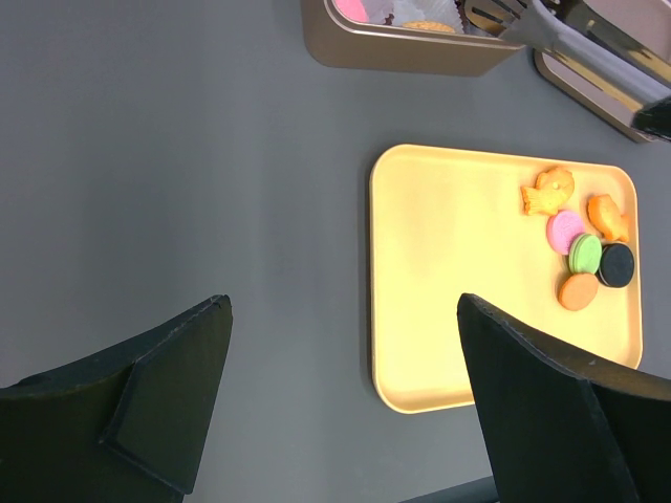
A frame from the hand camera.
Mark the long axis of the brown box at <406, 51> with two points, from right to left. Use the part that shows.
<516, 62> and <300, 41>

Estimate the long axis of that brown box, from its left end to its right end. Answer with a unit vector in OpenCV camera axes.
(0.95, -0.08, 0.31)

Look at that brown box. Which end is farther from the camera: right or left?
the right end

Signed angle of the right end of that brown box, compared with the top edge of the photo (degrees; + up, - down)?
-5

